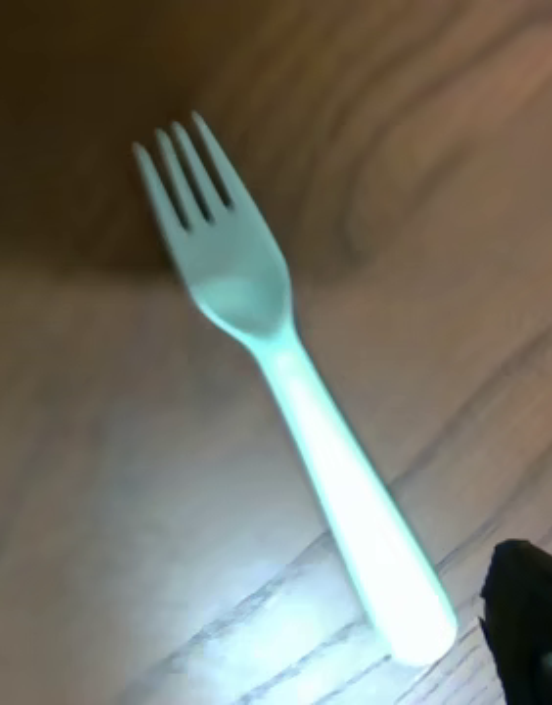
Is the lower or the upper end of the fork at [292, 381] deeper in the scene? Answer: lower
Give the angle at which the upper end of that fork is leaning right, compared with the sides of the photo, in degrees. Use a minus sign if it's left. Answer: -28
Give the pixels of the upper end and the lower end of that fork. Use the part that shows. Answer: [159, 130] and [438, 660]
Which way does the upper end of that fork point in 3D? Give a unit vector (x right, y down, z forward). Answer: x=-0.46, y=-0.87, z=-0.18
